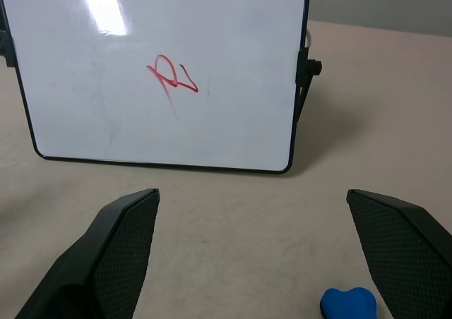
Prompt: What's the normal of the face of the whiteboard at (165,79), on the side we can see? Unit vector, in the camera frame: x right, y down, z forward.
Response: [-0.10, 0.31, -0.94]

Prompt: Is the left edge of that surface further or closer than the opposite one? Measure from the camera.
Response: further

